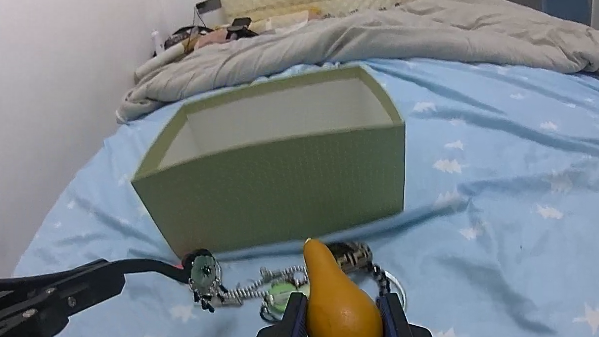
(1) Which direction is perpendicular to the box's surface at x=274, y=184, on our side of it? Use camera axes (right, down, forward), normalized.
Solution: (0.01, 0.49, -0.87)
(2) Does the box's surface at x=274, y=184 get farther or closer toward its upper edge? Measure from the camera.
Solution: Closer.
